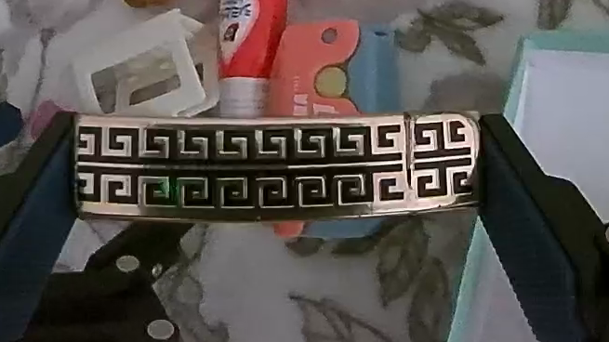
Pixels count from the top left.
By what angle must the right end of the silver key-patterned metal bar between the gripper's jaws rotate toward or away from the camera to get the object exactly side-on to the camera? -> Turn it 3 degrees toward the camera.
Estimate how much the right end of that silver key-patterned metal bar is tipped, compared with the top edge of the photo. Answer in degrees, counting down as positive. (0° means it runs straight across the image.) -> -2
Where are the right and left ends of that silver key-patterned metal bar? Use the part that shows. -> (x=480, y=156) and (x=74, y=168)
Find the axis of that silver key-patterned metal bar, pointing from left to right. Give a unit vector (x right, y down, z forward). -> (1.00, -0.04, 0.09)
